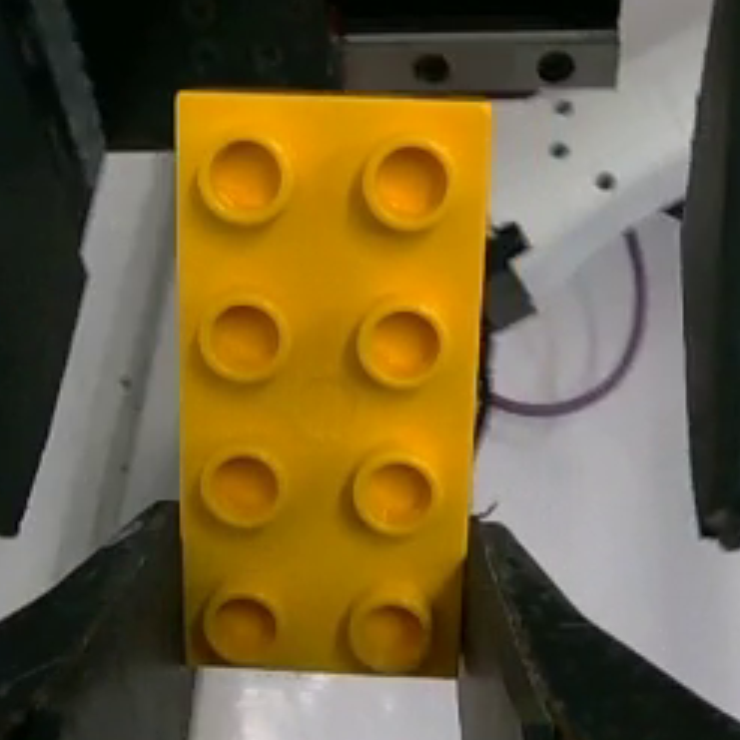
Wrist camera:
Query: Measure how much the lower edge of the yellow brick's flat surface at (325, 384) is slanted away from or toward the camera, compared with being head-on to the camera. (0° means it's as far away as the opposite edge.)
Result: 11° away from the camera.
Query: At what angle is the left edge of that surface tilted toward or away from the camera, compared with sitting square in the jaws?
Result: 0°.
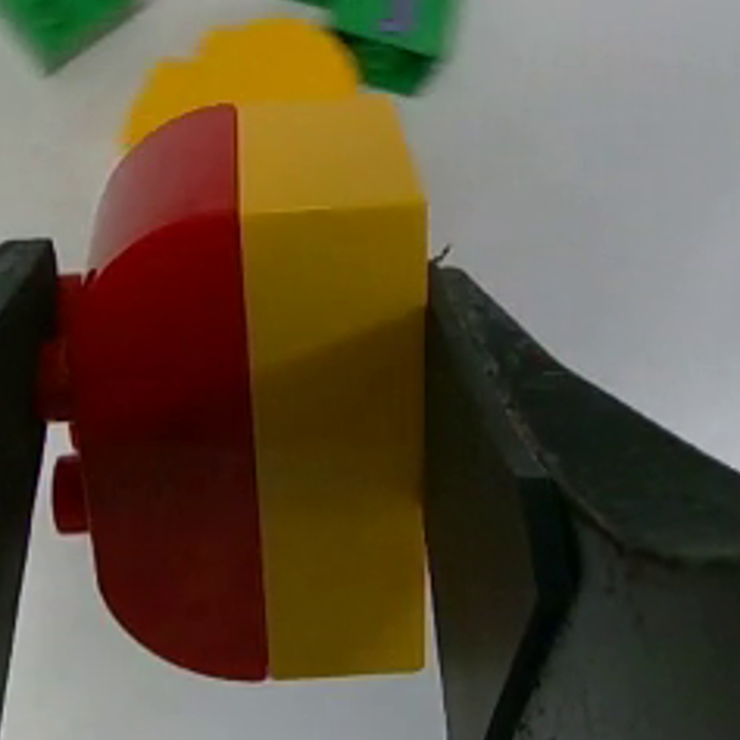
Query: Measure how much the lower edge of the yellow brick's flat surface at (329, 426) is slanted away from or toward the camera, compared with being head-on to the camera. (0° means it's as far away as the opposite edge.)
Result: 31° away from the camera.
